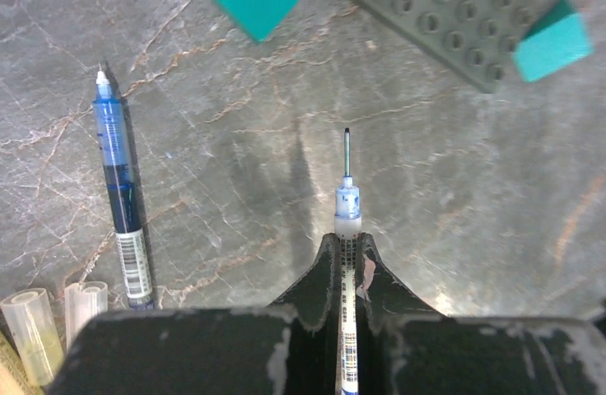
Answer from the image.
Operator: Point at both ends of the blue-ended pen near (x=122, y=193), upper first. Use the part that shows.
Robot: (x=100, y=67) and (x=143, y=311)
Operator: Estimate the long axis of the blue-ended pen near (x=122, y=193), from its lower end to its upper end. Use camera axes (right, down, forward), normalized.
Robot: x=-0.05, y=-0.97, z=-0.23
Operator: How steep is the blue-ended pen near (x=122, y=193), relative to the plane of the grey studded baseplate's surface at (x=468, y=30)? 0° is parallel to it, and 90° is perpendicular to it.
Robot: 2°
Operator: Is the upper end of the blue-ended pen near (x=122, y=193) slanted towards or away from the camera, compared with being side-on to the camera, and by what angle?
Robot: towards the camera by 11°
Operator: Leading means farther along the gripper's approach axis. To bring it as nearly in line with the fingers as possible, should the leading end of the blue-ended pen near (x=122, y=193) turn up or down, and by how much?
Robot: turn it down by 53°
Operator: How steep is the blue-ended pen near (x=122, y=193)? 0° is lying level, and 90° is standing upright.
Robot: 1°
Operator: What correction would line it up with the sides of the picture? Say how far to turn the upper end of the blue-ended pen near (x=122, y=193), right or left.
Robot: turn it right by 10°
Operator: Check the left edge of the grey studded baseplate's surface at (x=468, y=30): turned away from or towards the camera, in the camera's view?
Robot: towards the camera
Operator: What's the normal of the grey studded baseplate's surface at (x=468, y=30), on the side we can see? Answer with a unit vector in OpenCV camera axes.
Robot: x=0.22, y=0.25, z=-0.94
